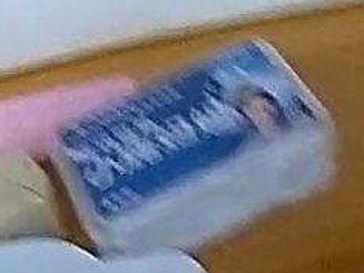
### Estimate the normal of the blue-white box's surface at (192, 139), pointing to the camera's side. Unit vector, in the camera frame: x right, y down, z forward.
x=-0.23, y=-0.68, z=-0.69

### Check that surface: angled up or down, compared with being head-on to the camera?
up

